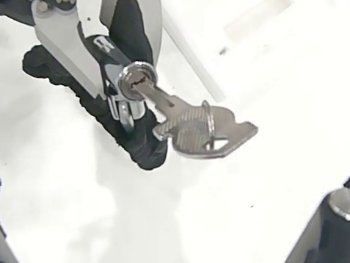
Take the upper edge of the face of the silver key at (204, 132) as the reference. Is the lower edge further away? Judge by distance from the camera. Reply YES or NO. NO
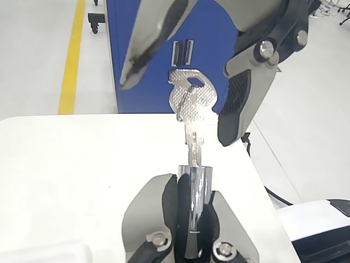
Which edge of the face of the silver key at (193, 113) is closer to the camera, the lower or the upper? The lower edge.
